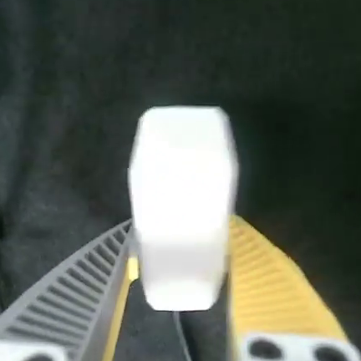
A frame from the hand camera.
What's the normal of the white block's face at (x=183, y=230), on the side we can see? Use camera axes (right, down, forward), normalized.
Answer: (-0.04, 0.52, -0.85)
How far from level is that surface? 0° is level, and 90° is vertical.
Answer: 11 degrees
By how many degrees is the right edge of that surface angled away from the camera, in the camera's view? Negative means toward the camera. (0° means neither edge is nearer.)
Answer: -3
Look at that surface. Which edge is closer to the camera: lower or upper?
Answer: the upper edge
